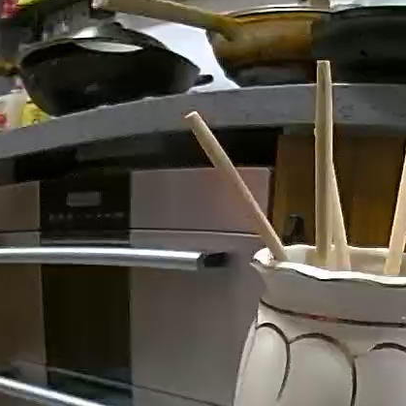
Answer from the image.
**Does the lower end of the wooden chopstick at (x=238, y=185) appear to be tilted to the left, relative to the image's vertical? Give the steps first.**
Ends: lower (x=285, y=261); upper (x=188, y=112)
Result: No.

